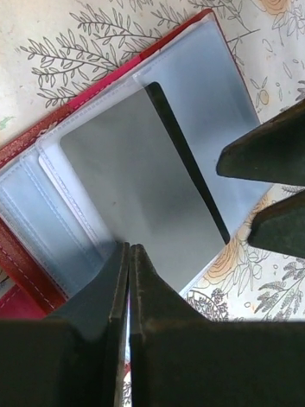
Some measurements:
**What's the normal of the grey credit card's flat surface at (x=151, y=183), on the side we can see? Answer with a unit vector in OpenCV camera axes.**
x=0.62, y=-0.01, z=-0.79

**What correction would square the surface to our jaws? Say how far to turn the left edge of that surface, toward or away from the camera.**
turn it away from the camera by 35°

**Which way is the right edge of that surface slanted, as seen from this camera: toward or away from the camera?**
away from the camera

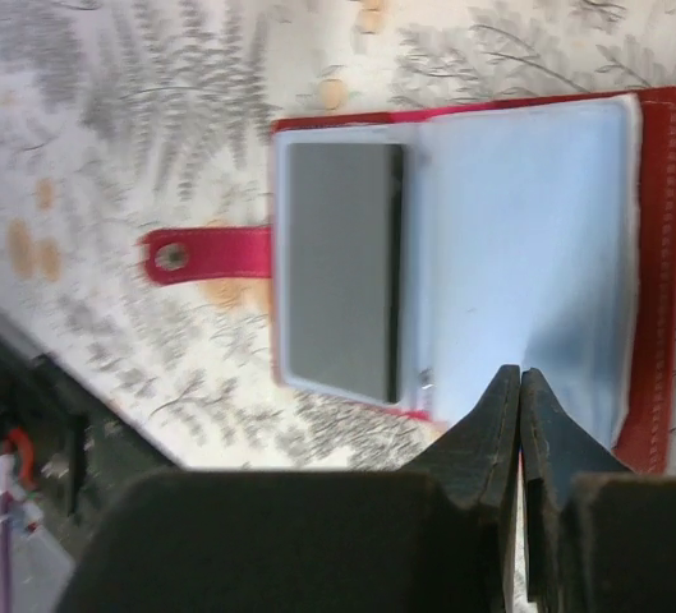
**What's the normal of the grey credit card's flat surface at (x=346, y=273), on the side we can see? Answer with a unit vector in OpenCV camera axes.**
x=-0.73, y=0.11, z=-0.68

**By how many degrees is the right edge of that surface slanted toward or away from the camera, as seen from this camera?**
toward the camera by 46°

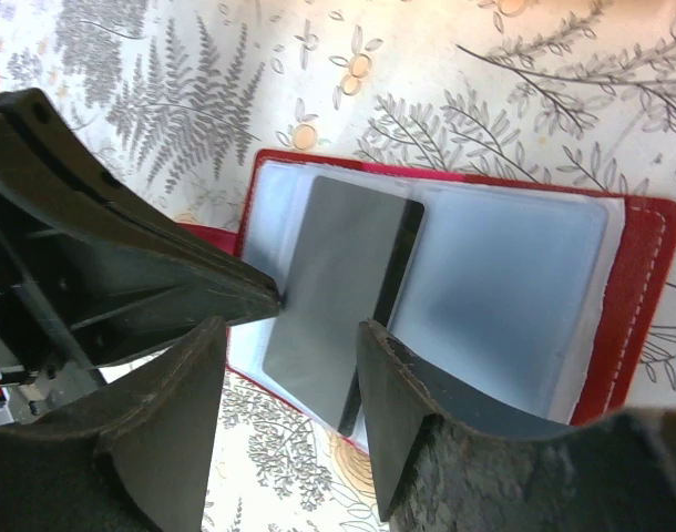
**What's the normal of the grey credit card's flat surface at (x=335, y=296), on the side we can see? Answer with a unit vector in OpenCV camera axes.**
x=-0.61, y=-0.06, z=-0.79

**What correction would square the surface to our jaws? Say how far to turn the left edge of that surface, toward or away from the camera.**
turn it toward the camera by 43°

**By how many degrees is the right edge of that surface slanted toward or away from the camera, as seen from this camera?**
toward the camera by 38°

